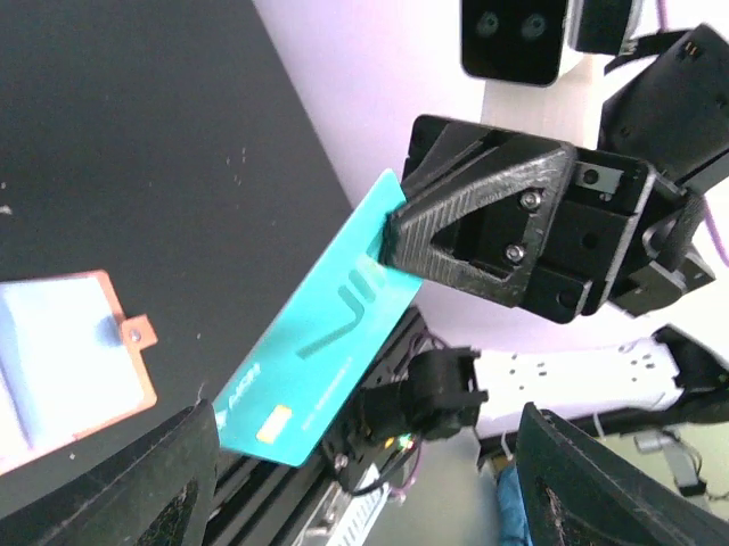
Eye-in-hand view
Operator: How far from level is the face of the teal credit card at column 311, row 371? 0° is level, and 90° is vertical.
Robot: 37 degrees
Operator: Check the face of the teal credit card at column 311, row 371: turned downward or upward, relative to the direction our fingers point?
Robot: upward
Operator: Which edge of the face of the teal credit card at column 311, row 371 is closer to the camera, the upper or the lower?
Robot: the upper edge
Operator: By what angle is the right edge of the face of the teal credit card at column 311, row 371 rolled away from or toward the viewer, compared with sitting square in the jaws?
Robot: away from the viewer by 44 degrees
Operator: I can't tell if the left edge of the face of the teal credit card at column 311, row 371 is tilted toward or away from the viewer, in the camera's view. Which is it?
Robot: toward the viewer
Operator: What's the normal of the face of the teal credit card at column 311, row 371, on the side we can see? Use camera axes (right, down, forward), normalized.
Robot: x=0.68, y=0.20, z=-0.71
